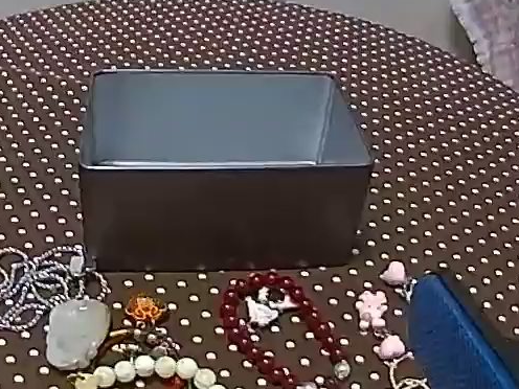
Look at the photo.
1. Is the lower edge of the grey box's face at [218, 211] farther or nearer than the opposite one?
Farther.
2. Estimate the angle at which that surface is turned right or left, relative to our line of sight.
Right by 7 deg.
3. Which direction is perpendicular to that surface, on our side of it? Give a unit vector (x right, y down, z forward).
[0.15, 0.62, -0.77]
